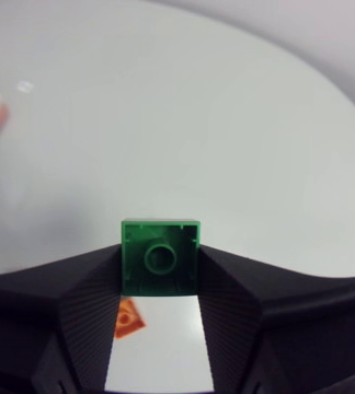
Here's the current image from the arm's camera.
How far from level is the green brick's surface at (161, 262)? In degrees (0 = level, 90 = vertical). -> 14 degrees
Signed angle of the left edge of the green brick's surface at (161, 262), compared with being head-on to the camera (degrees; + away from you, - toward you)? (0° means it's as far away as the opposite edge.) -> -1
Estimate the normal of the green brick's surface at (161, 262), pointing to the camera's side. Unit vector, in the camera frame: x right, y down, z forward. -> [0.08, -0.05, -1.00]
